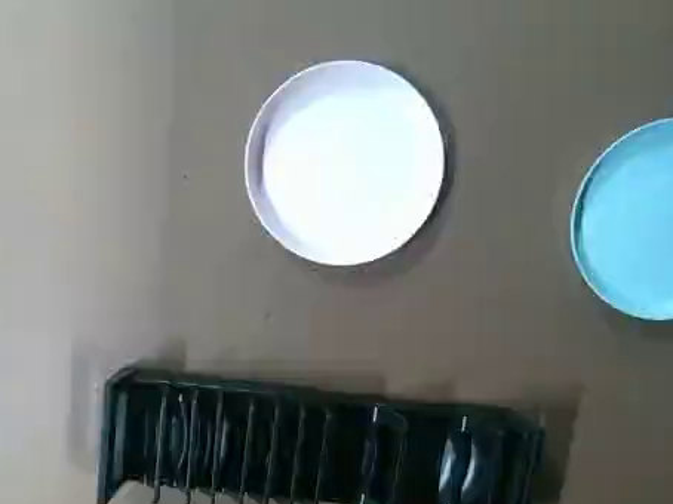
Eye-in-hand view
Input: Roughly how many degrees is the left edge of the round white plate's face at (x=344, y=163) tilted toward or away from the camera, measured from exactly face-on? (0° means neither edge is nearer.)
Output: toward the camera by 7 deg
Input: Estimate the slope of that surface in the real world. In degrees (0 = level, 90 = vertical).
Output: 1 deg
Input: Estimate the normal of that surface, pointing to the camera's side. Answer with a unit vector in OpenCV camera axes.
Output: [0.11, -0.02, -0.99]
